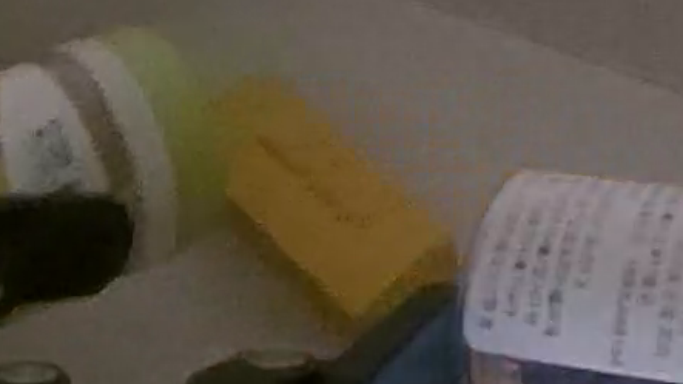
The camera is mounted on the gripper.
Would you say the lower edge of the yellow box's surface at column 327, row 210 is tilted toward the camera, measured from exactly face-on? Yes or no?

yes

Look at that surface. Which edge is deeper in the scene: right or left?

left

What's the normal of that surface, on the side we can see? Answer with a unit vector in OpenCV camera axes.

(-0.12, -0.50, -0.86)

